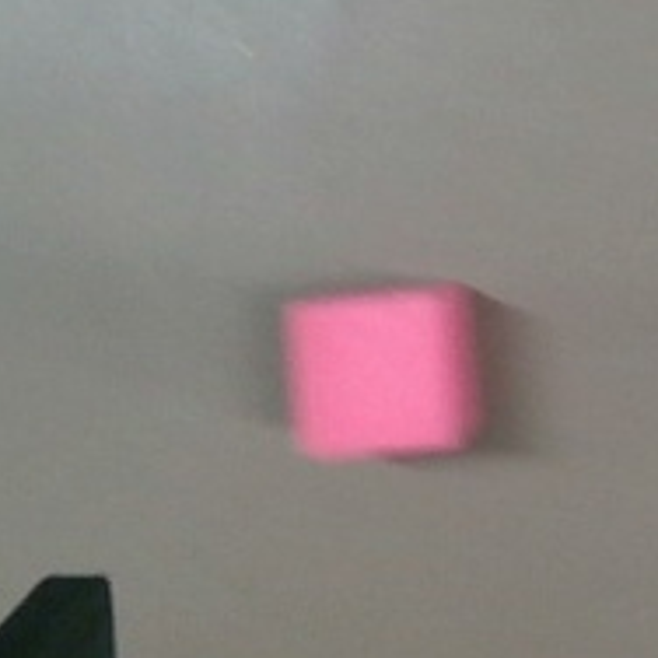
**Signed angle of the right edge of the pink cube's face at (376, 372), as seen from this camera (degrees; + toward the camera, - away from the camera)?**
14

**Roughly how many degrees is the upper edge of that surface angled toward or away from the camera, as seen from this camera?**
Toward the camera by 7°.

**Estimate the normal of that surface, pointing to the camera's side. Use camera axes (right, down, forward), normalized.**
(-0.27, 0.09, -0.96)

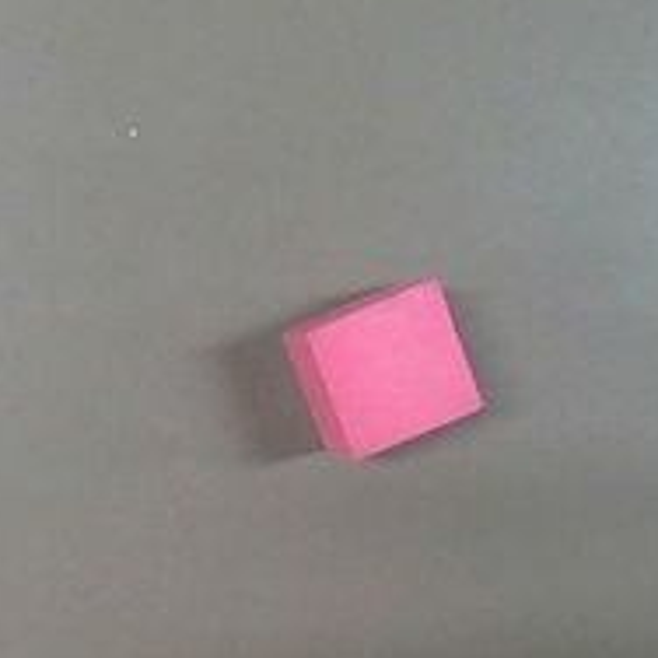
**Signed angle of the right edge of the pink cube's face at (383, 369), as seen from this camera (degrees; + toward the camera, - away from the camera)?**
-13

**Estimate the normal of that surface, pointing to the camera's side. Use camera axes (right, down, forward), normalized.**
(0.18, -0.01, -0.98)

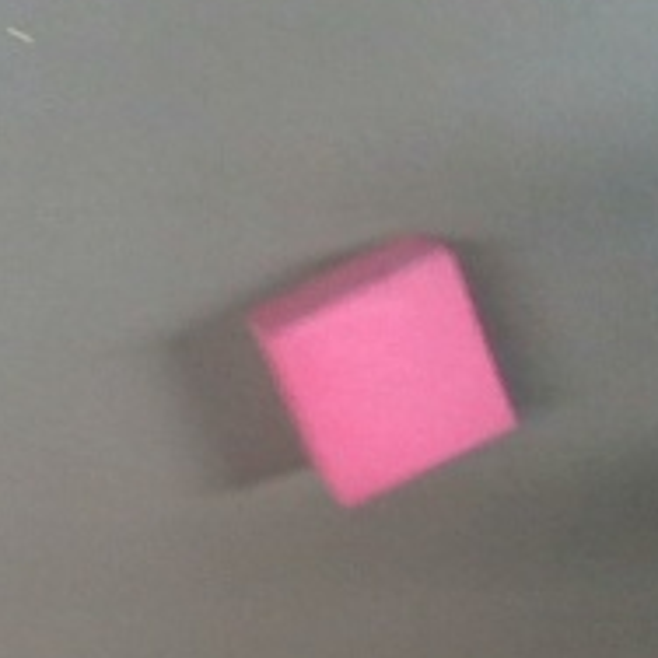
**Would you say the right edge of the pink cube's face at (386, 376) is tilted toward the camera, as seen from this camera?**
No.

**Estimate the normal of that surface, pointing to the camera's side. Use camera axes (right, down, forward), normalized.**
(0.15, 0.12, -0.98)

